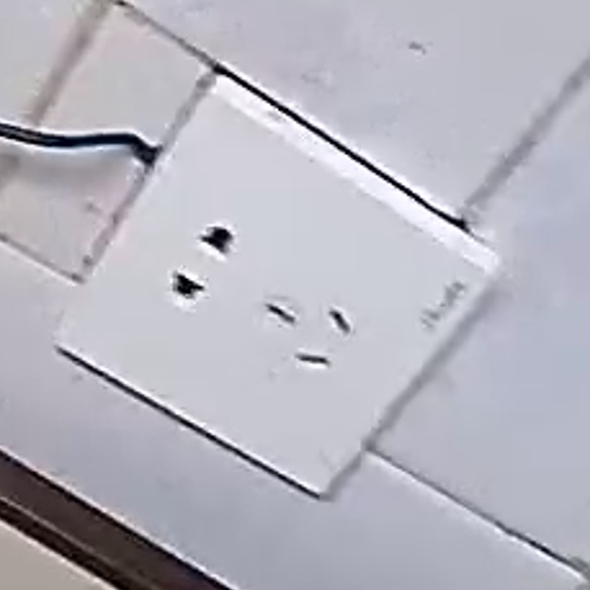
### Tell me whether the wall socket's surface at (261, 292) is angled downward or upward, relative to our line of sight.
down

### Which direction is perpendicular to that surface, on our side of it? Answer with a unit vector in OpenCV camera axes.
[-0.25, 0.53, -0.81]

